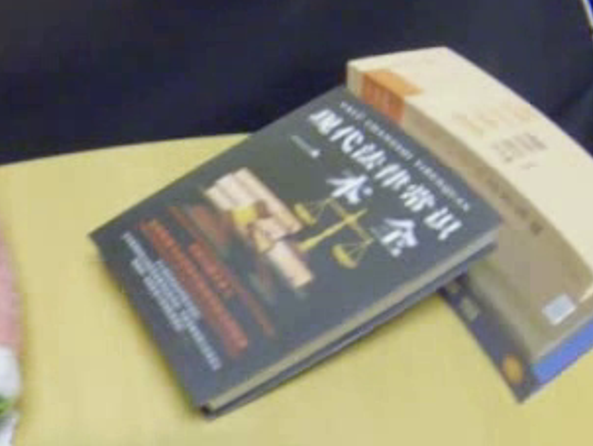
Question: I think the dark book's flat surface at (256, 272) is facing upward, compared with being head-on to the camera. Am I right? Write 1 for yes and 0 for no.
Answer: 1

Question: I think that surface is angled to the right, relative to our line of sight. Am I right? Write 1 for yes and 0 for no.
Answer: 0

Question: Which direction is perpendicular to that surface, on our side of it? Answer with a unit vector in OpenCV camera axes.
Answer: [-0.10, -0.54, -0.84]

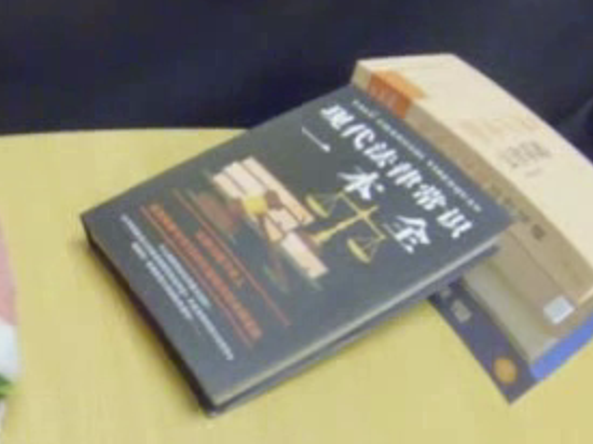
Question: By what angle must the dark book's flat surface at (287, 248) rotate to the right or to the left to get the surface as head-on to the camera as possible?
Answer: Turn it to the left by 5 deg.

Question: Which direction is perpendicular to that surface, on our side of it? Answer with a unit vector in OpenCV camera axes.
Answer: [0.08, -0.58, -0.81]

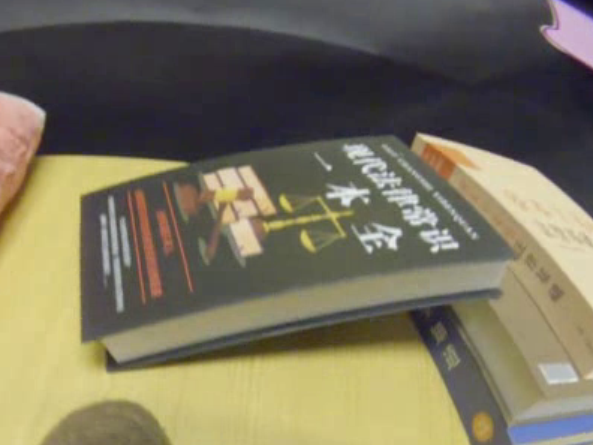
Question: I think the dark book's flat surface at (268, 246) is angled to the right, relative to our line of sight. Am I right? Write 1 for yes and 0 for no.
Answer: 0

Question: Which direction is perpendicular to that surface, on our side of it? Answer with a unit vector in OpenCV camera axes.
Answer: [-0.09, -0.77, -0.63]

